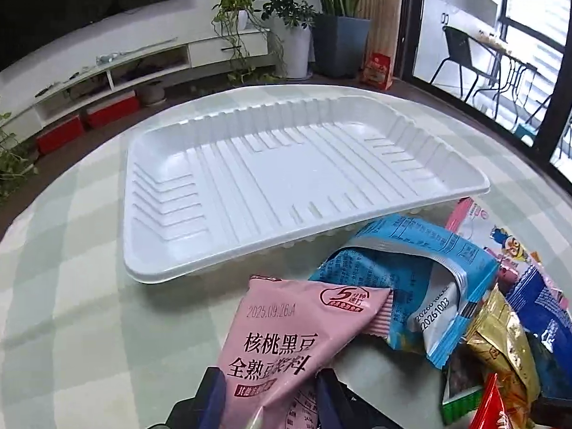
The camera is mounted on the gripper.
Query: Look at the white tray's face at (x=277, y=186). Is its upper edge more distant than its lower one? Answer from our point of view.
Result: Yes.
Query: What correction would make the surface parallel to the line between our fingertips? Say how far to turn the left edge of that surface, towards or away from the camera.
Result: Turn it 3 degrees towards the camera.
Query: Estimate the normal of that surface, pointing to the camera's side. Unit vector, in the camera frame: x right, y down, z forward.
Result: [0.01, -0.74, -0.67]
